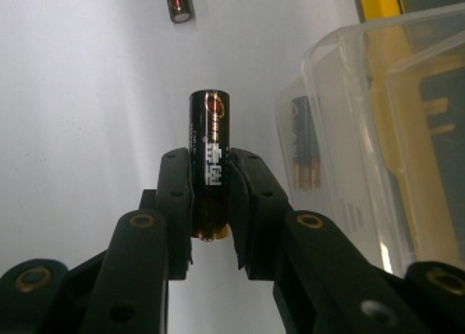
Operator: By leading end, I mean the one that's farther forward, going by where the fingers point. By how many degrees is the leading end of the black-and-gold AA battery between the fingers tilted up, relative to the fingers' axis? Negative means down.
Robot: 71
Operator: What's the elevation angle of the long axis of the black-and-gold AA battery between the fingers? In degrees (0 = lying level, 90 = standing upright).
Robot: 0 degrees
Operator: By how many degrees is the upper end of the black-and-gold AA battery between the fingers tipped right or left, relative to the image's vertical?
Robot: 0 degrees
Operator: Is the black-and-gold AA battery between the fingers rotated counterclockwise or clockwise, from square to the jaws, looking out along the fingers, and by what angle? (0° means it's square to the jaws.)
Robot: 0 degrees
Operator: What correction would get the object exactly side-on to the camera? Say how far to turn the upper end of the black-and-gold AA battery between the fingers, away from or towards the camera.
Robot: turn it 1 degree towards the camera
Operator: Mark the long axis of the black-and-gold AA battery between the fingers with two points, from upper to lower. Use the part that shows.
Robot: (210, 90) and (210, 240)
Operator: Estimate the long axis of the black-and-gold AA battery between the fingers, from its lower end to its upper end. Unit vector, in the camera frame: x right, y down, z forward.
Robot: (0.00, -1.00, 0.01)
